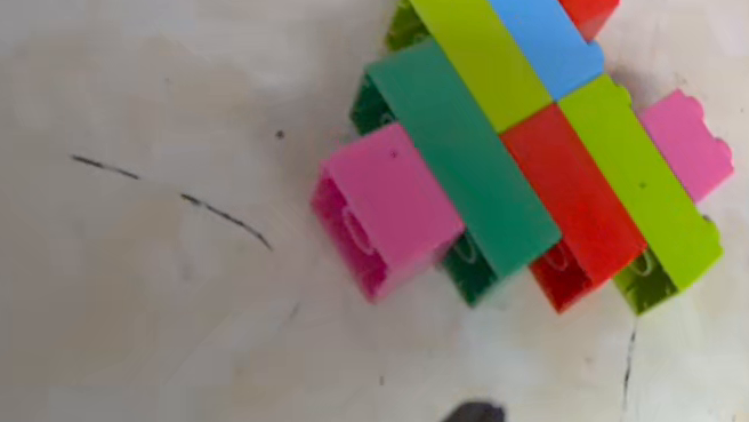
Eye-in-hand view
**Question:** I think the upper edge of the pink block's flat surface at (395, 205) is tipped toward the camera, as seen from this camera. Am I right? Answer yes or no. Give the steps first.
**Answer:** Normal (right, down, forward): (0.12, -0.28, -0.95)
Result: no

